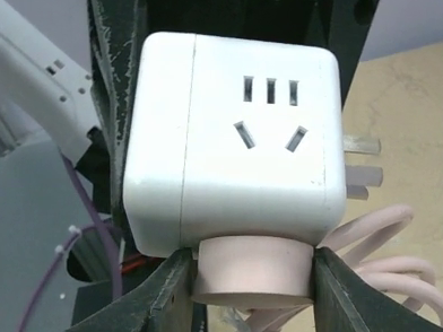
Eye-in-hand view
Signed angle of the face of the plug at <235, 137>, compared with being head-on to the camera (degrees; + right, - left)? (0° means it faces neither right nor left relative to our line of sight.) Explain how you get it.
Normal (right, down, forward): x=0.06, y=-0.38, z=-0.92
Result: 5
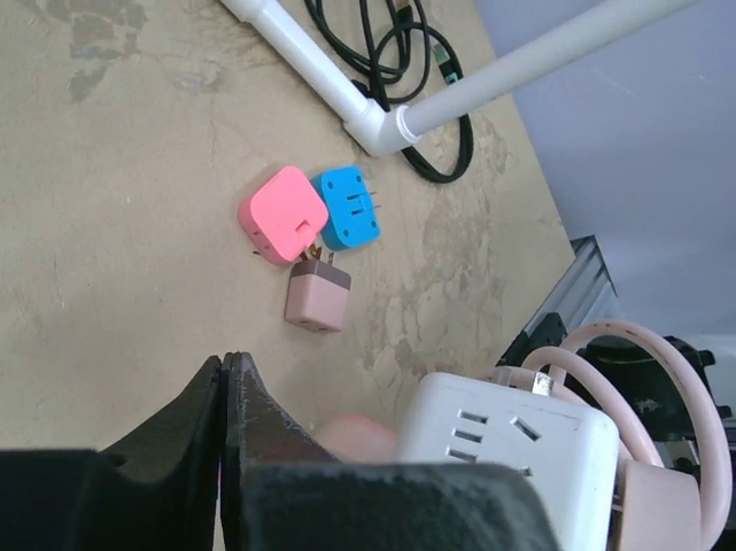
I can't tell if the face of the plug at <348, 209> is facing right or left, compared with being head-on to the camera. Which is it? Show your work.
Normal (right, down, forward): x=0.74, y=-0.16, z=-0.66
Result: Right
